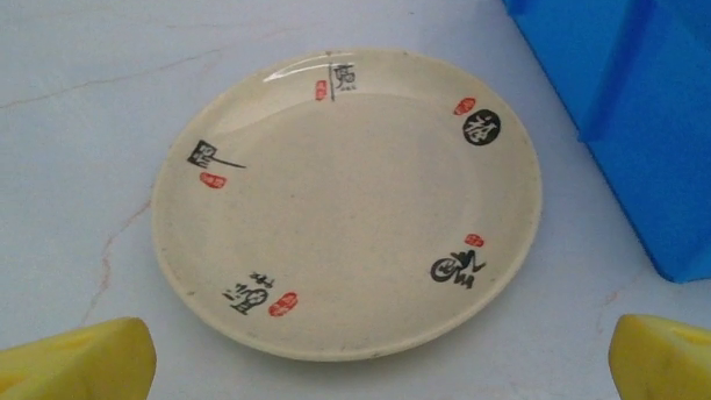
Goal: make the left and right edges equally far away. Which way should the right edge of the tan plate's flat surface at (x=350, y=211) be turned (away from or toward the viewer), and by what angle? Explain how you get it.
Normal (right, down, forward): (-0.09, -0.59, -0.80)
Result: turn it 7 deg away from the viewer

